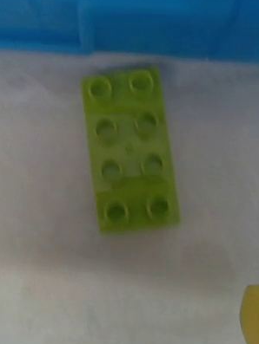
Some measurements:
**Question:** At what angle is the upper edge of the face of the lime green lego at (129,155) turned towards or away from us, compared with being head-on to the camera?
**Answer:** Away by 8 deg

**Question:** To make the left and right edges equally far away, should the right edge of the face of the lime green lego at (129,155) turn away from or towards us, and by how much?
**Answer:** Turn it away from us by 1 deg

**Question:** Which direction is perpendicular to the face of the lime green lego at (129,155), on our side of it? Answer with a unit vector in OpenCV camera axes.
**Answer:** x=-0.01, y=-0.09, z=-1.00

